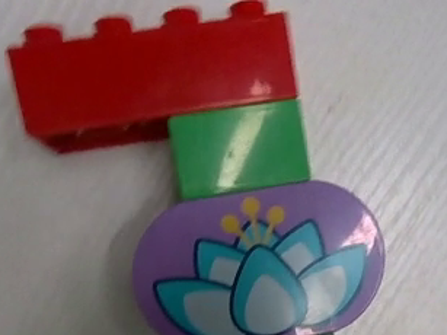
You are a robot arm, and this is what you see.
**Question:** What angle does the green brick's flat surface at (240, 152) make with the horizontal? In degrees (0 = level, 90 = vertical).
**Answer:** 1 degree

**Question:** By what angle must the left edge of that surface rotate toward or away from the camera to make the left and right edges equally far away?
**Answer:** turn it 5 degrees away from the camera

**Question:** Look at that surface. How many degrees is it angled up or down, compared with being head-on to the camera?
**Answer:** 9 degrees up

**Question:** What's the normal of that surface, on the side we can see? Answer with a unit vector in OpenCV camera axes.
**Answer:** x=0.06, y=-0.14, z=-0.99

